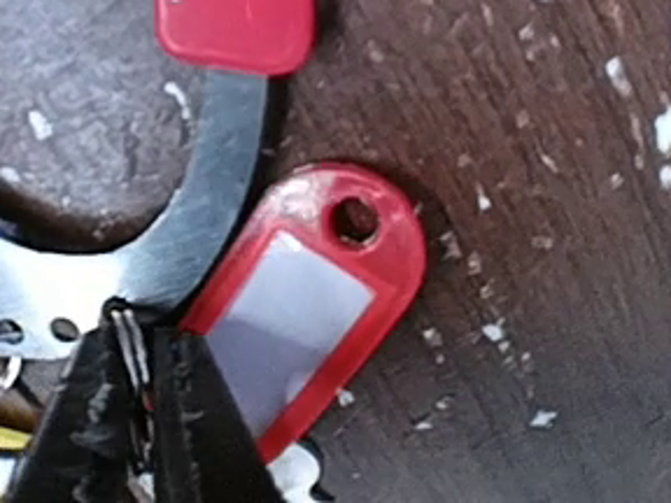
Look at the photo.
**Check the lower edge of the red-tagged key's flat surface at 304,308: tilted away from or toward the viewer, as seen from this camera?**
Away

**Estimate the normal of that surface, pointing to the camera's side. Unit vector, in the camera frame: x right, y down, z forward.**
(0.01, 0.44, -0.90)

